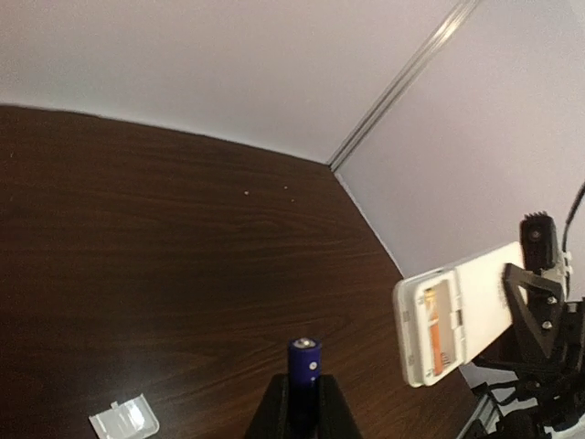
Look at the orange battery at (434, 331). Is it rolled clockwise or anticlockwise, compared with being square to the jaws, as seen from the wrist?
Anticlockwise.

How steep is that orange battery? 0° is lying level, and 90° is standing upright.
27 degrees.

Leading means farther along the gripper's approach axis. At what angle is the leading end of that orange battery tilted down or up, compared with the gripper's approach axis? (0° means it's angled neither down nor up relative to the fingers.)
Up by 60 degrees.

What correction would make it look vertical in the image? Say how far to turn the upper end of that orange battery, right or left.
Turn it right by 7 degrees.

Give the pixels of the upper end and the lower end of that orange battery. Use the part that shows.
(428, 288) and (439, 375)

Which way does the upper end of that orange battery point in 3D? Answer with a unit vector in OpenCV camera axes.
(-0.18, -0.97, 0.14)

